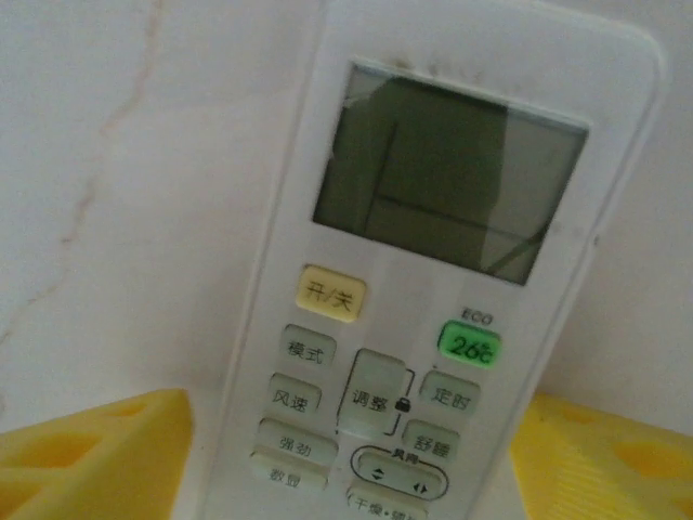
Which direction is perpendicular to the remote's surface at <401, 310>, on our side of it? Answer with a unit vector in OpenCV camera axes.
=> (-0.13, 0.20, -0.97)
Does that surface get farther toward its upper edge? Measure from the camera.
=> No
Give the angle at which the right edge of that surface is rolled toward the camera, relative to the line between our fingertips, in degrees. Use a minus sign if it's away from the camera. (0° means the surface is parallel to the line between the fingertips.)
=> 7
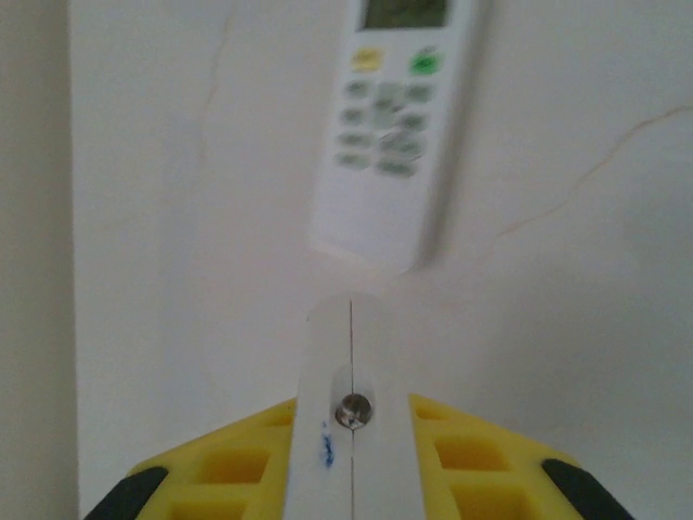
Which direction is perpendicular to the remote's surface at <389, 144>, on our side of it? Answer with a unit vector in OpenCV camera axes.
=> (-0.61, 0.06, -0.79)
